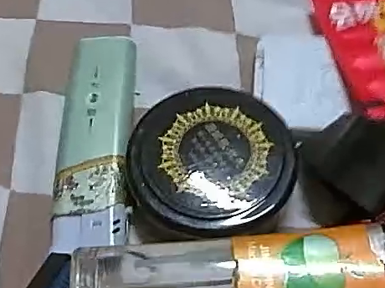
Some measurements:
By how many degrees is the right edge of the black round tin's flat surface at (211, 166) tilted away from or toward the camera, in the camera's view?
toward by 1°
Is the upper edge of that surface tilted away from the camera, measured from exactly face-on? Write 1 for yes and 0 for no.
1
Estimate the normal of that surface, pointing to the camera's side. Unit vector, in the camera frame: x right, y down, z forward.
[-0.04, -0.50, -0.87]
